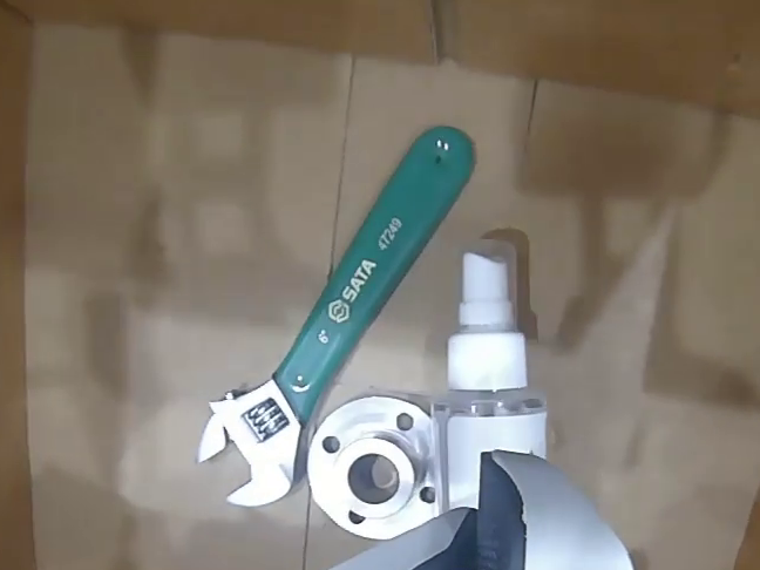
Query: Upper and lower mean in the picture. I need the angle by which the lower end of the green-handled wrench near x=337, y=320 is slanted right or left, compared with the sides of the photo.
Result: 32 degrees left
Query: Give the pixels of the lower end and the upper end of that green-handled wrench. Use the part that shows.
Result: x=225, y=500 and x=459, y=128
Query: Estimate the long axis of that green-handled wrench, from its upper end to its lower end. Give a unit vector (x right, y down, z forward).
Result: x=-0.56, y=0.83, z=-0.04
